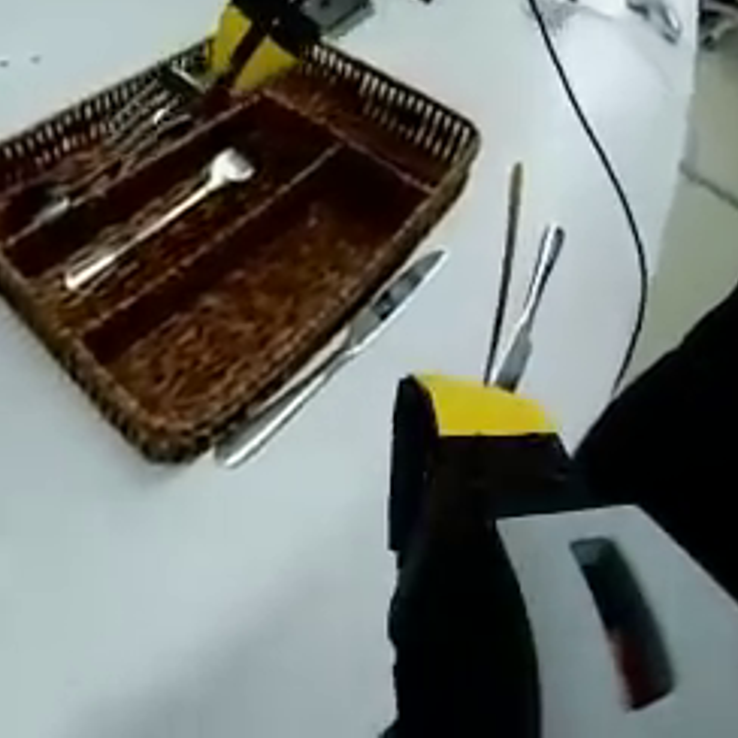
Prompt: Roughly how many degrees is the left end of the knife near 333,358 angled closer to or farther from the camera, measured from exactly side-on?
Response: closer to the camera by 34°

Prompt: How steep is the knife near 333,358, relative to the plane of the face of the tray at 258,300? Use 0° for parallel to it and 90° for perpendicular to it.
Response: 1°

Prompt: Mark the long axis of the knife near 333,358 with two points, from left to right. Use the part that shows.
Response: 219,461 and 437,244

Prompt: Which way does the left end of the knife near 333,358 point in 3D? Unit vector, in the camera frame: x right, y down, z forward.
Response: (-0.57, 0.61, -0.55)

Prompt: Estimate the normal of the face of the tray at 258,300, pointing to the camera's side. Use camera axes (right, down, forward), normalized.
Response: (0.28, -0.47, -0.84)

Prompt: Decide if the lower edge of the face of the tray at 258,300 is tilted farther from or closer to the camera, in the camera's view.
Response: closer to the camera

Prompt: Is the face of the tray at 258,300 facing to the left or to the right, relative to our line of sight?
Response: to the right

